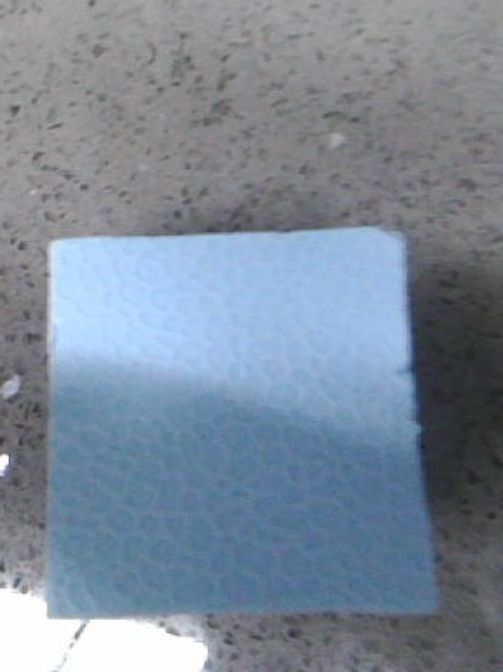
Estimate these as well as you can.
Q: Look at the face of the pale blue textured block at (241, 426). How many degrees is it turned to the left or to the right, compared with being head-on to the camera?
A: 0°
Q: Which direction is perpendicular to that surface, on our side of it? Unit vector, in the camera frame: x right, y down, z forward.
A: (0.00, -0.12, -0.99)
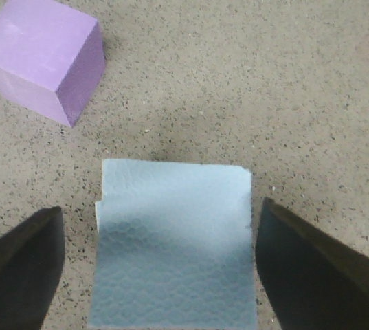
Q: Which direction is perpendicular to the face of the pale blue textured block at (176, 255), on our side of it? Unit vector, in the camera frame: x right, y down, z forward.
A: (0.09, -0.34, -0.94)
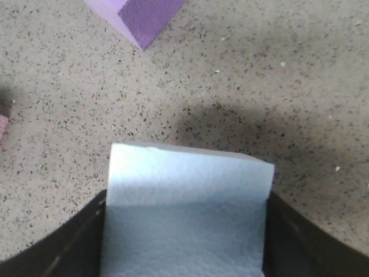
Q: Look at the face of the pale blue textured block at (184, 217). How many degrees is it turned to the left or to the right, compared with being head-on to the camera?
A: 2° right
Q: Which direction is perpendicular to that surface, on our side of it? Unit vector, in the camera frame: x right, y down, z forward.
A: (0.04, -0.02, -1.00)
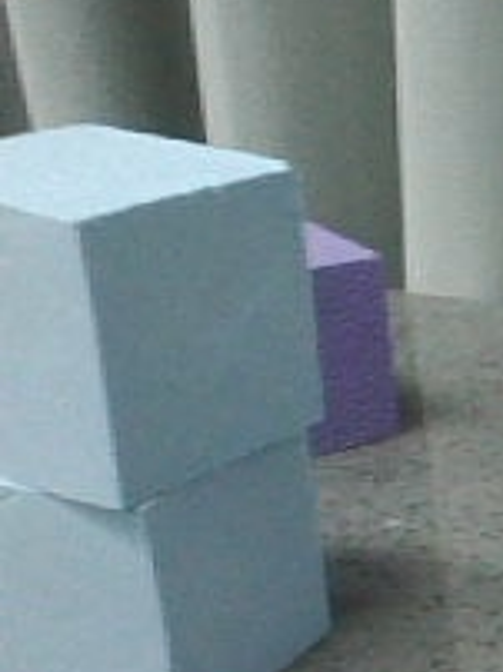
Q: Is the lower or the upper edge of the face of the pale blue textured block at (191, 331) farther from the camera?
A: lower
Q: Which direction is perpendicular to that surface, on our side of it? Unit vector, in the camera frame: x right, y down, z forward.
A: (0.77, 0.16, -0.62)
